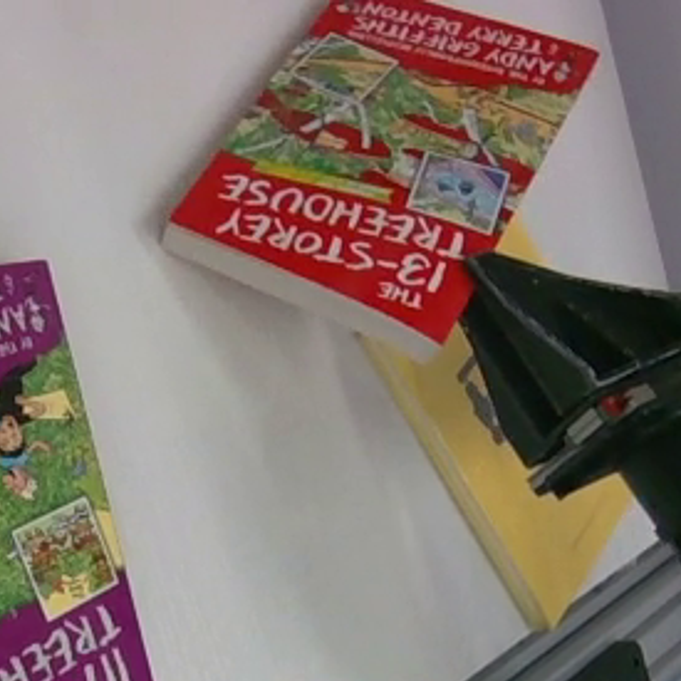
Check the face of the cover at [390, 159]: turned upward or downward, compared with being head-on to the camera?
Upward.
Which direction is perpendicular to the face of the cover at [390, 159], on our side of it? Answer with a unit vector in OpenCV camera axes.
x=0.19, y=-0.65, z=-0.73
